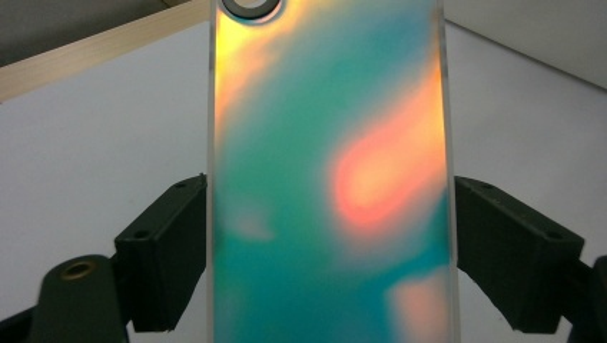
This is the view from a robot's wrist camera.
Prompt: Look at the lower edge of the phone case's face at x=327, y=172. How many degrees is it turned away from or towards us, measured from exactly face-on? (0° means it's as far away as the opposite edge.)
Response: 5° towards

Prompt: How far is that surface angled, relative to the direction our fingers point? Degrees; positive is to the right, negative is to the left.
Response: 2

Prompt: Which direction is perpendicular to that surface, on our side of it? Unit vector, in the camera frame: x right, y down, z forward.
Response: x=0.03, y=-0.09, z=-1.00

